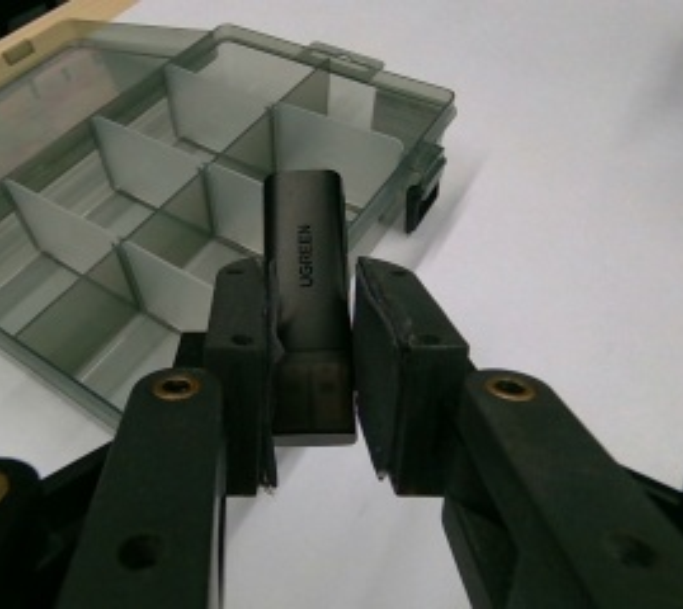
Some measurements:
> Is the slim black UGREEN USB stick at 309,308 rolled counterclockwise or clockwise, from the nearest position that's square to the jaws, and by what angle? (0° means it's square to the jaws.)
2° CCW.
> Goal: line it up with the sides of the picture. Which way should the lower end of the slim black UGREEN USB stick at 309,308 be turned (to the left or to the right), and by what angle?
Turn it 3° left.
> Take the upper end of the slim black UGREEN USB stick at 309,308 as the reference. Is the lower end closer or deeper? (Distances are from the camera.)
Closer.
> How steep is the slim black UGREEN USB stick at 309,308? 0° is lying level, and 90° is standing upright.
16°.
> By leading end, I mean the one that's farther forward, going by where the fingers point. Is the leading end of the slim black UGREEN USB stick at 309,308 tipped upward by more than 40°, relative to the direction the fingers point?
Yes.
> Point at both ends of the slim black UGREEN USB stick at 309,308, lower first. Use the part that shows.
315,444 and 302,172
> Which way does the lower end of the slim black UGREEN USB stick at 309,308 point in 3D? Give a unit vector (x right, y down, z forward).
[0.06, 0.93, -0.35]
